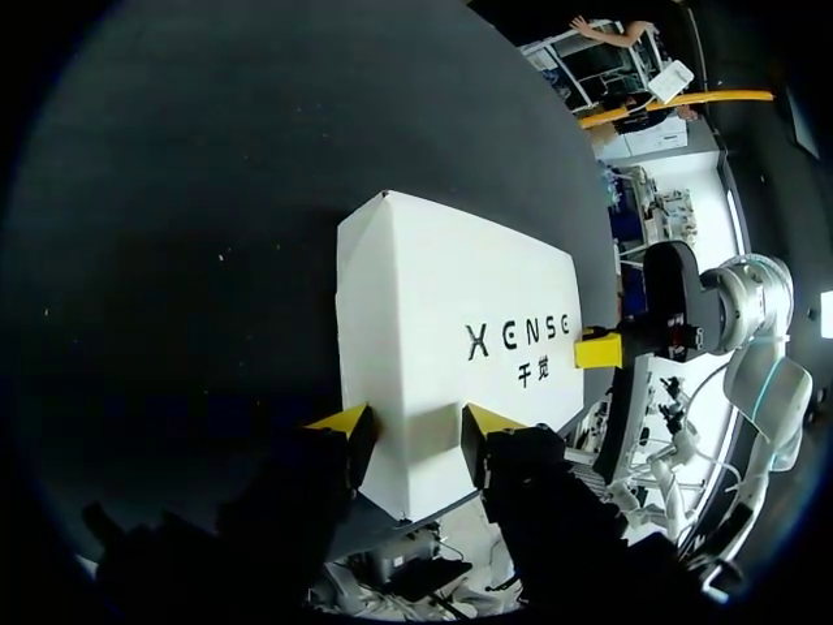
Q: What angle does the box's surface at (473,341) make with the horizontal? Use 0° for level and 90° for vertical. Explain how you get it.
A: Normal (right, down, forward): x=0.62, y=-0.06, z=-0.79
Up: x=0.62, y=-0.02, z=-0.79
Result: 3 degrees
